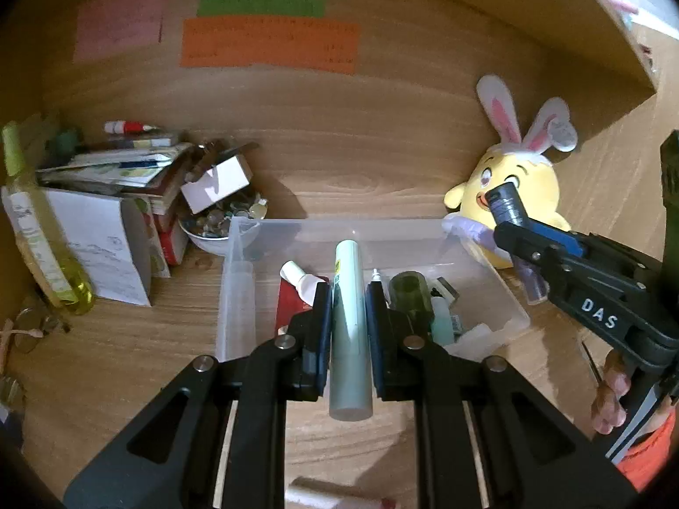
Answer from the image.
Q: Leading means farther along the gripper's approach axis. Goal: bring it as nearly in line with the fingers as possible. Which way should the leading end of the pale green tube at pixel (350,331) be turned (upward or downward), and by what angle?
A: turn it down by 19 degrees
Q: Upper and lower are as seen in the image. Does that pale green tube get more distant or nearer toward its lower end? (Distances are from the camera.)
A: nearer
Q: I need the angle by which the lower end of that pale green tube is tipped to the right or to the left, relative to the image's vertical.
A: right by 2 degrees
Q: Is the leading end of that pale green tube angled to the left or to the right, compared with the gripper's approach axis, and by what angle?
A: left by 1 degree
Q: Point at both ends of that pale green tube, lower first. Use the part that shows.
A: (353,421) and (347,240)
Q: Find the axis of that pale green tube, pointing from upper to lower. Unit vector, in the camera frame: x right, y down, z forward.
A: x=-0.01, y=0.65, z=-0.76
